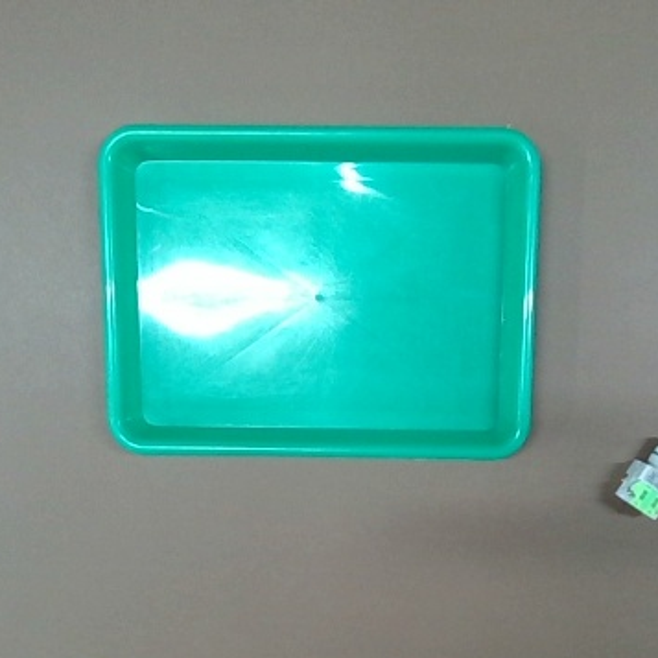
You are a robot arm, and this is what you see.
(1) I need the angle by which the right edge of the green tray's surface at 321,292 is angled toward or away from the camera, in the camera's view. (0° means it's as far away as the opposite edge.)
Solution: toward the camera by 5°
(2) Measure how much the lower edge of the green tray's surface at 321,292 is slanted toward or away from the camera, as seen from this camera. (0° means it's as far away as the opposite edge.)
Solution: toward the camera by 4°
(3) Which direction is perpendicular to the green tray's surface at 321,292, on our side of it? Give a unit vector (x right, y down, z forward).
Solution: x=-0.07, y=-0.02, z=-1.00
